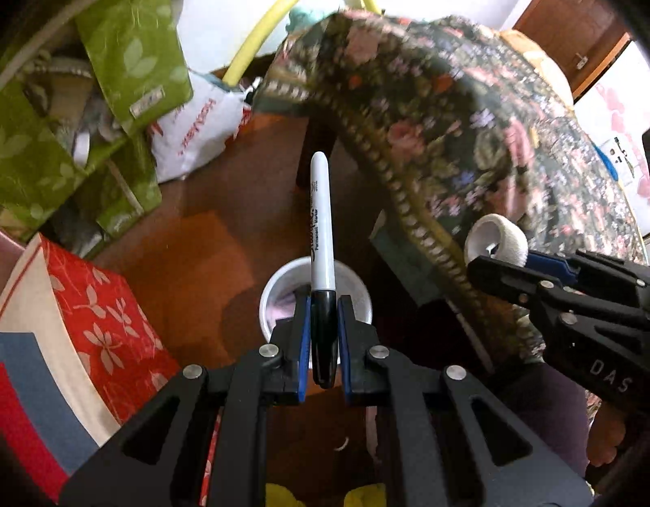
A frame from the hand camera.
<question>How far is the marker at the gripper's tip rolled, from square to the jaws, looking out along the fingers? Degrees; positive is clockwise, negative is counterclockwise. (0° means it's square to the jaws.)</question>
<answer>-3</answer>
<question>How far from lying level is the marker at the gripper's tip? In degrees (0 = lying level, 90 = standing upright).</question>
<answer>1°</answer>
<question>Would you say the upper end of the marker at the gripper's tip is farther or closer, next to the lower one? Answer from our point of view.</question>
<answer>Farther</answer>
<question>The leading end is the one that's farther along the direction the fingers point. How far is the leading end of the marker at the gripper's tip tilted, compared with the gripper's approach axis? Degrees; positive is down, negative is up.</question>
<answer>-53</answer>
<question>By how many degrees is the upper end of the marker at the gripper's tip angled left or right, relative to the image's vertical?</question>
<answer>Left by 2°</answer>
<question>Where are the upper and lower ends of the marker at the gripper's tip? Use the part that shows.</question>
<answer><318, 151> and <326, 387></answer>
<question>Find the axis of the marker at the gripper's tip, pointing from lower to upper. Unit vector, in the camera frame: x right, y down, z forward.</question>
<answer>x=-0.04, y=-0.95, z=0.32</answer>
